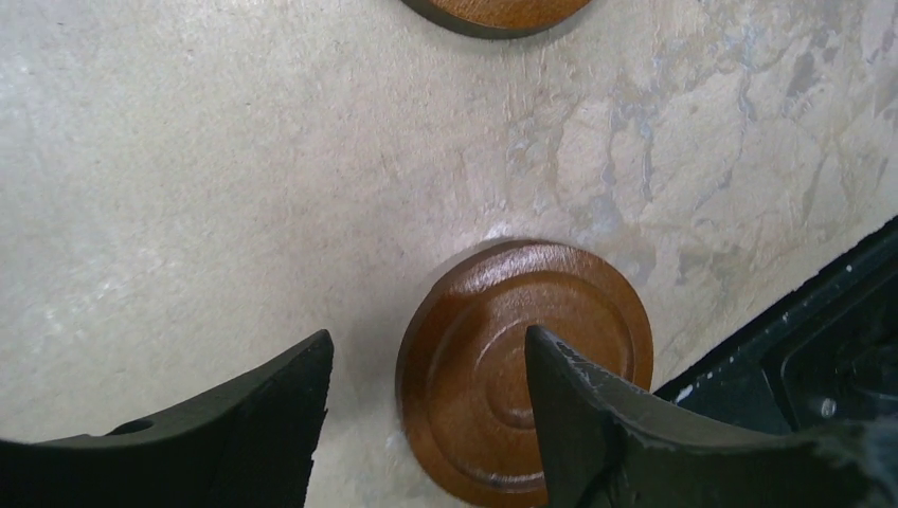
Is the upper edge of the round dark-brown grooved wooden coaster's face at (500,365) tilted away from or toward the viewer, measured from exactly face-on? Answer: Toward the viewer
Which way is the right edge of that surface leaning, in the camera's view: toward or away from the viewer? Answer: Away from the viewer
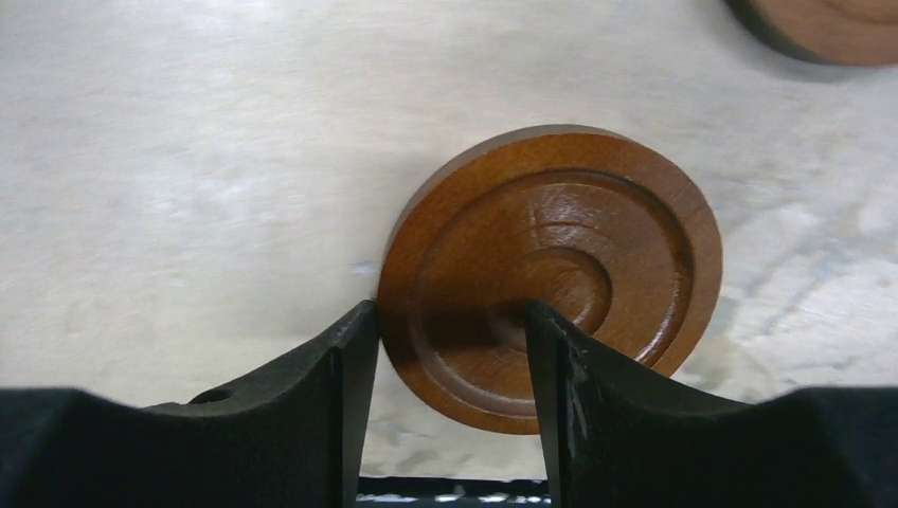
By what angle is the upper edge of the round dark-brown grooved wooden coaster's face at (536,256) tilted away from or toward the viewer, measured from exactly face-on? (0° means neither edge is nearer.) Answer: 27° toward the viewer
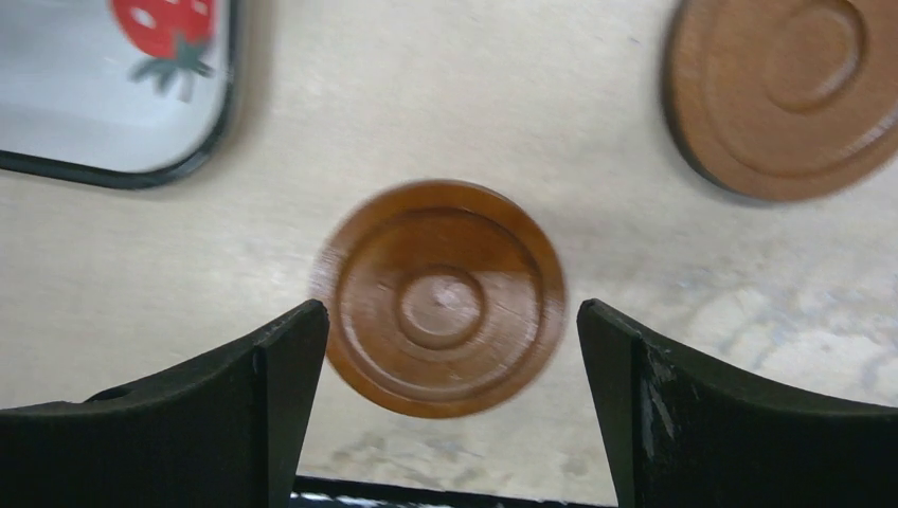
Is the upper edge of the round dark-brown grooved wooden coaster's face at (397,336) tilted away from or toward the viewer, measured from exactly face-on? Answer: Toward the viewer
